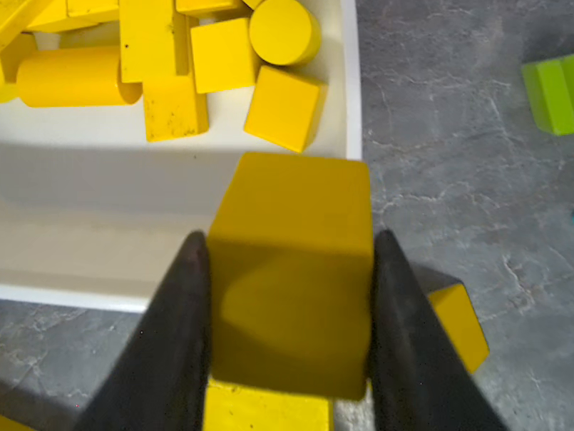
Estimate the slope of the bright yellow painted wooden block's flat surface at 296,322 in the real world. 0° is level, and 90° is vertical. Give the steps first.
Normal (right, down, forward): [-0.13, 0.40, -0.91]
Up: [-0.21, 0.23, -0.95]
Result: 11 degrees
